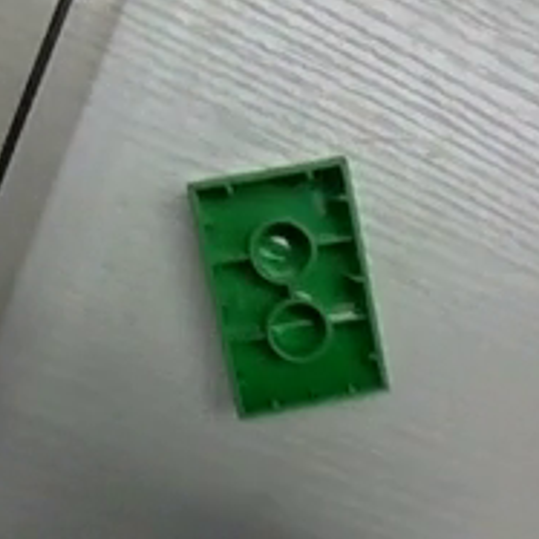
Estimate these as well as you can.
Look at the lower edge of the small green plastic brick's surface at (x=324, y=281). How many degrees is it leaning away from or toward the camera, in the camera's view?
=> 0°
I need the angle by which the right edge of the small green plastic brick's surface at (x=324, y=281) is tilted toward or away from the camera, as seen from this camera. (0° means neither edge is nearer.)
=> 1° toward the camera
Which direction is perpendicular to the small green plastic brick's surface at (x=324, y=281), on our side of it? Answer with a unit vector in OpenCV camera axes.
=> x=-0.06, y=-0.01, z=-1.00
